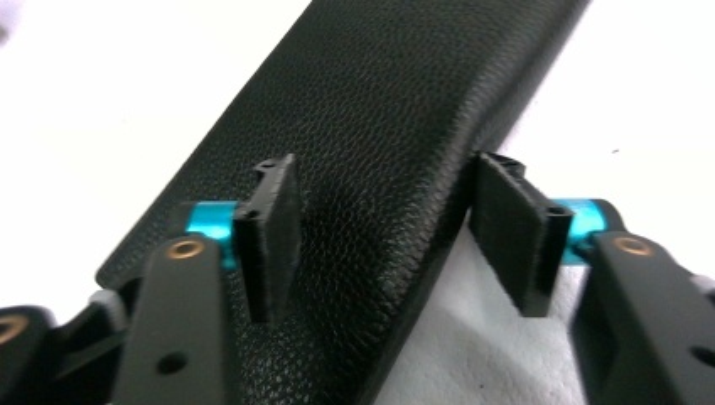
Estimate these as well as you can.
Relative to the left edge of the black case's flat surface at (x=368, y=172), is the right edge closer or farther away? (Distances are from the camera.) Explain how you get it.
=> Normal (right, down, forward): x=-0.32, y=-0.39, z=-0.86
Result: closer
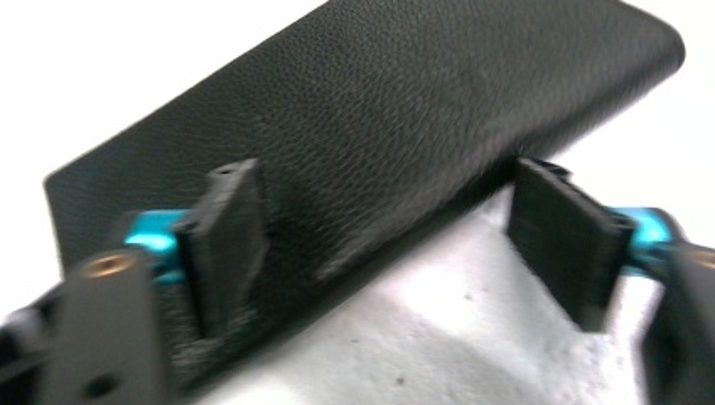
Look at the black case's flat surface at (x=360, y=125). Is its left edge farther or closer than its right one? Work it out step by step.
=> Normal (right, down, forward): x=-0.22, y=-0.41, z=-0.88
Result: farther
